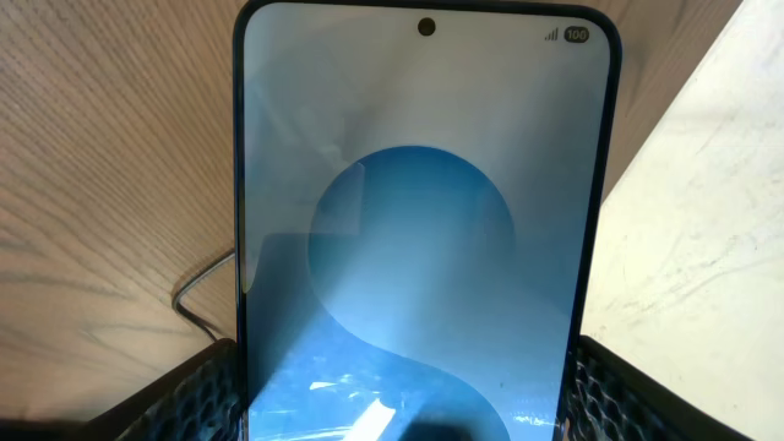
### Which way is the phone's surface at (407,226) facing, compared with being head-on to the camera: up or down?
Down.

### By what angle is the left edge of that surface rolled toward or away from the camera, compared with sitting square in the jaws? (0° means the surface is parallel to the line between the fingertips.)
Away by 2°.

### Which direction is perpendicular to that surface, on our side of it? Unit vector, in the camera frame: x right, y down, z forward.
[-0.05, 0.20, -0.98]

